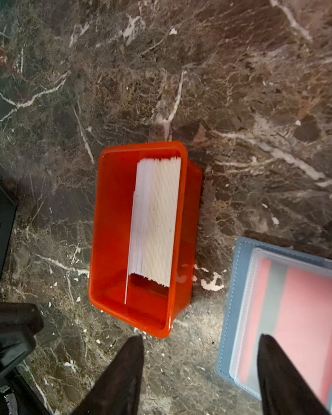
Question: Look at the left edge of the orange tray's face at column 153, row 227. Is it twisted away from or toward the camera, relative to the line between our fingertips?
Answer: Away.

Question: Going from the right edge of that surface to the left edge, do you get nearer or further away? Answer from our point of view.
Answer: Further away.

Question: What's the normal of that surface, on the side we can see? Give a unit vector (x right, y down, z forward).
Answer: x=-0.69, y=-0.05, z=-0.72

